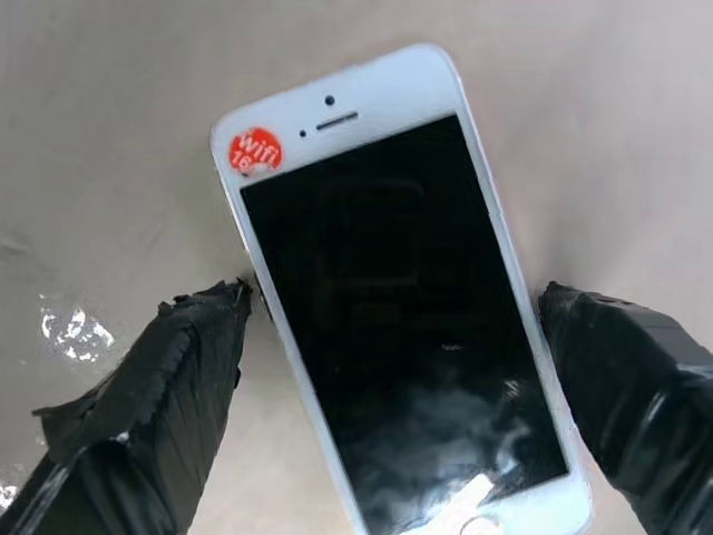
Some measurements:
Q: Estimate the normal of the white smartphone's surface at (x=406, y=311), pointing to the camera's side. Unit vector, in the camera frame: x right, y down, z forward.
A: (0.02, 0.02, -1.00)
